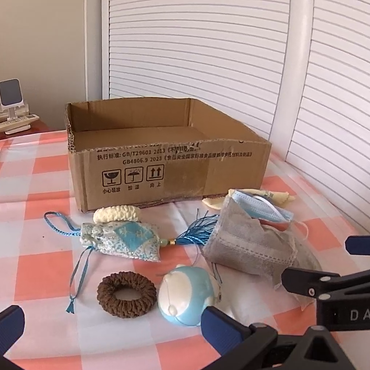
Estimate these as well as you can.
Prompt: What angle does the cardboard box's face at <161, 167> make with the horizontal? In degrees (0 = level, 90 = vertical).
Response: 90 degrees

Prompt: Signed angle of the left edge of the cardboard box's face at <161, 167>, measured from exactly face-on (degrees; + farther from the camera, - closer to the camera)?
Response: -23

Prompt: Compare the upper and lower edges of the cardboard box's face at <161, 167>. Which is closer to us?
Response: The upper edge

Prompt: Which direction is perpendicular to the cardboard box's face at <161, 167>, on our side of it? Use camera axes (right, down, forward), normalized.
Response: x=0.40, y=0.52, z=-0.75

